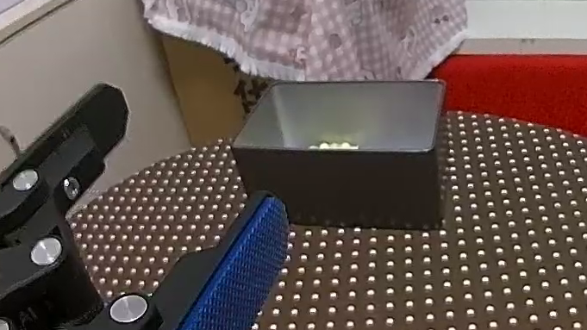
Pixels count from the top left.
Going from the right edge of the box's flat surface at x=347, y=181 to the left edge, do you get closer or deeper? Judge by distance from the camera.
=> deeper
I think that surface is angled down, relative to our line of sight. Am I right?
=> yes
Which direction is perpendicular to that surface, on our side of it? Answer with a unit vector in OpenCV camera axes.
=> x=-0.30, y=0.61, z=-0.73
